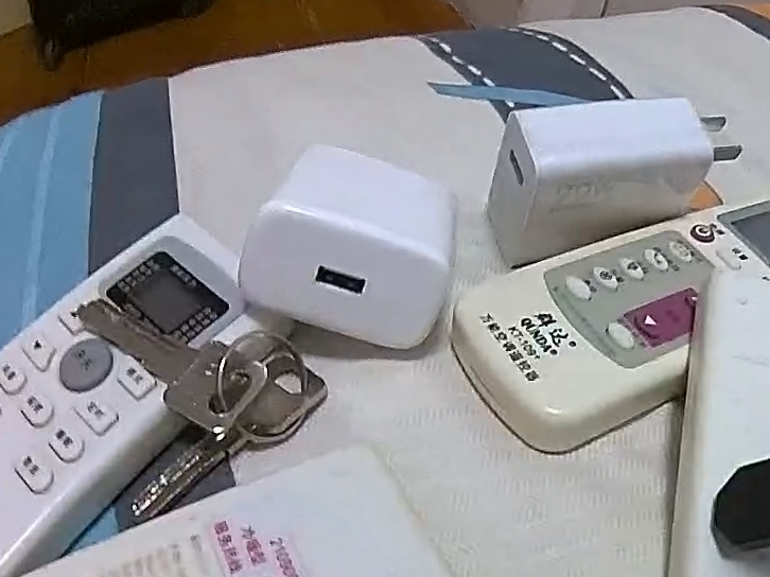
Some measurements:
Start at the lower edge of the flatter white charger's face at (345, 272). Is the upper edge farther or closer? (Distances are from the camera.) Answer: closer
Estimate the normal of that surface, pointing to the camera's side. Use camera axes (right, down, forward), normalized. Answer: x=-0.10, y=0.38, z=-0.92
